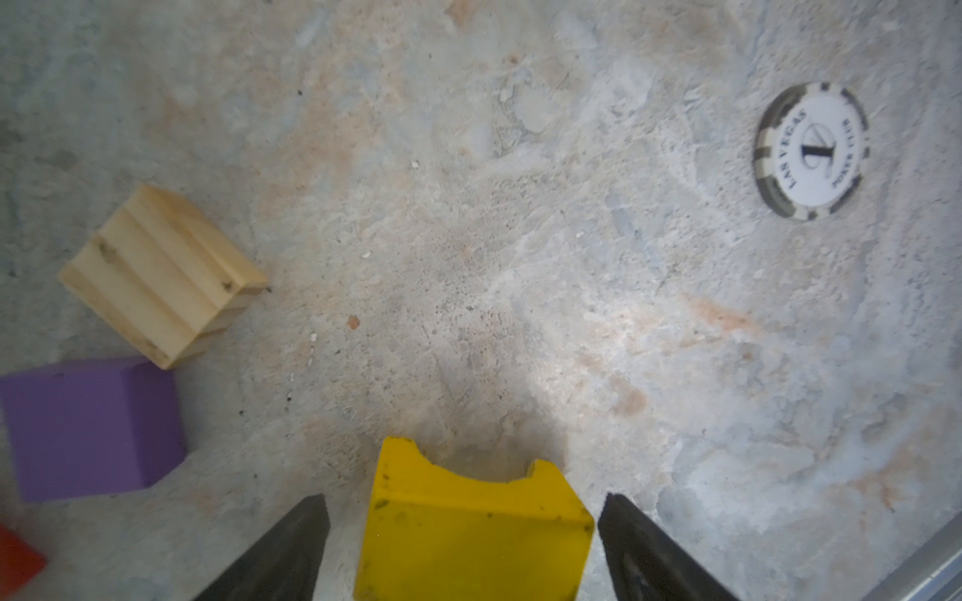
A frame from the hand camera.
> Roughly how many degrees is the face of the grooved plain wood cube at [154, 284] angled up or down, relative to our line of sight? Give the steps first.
Normal (right, down, forward): [0.17, 0.08, -0.98]
Result: 4 deg down
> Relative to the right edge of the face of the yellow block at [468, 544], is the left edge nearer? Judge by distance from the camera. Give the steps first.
Normal (right, down, forward): [0.17, 0.10, -0.98]
Result: Yes
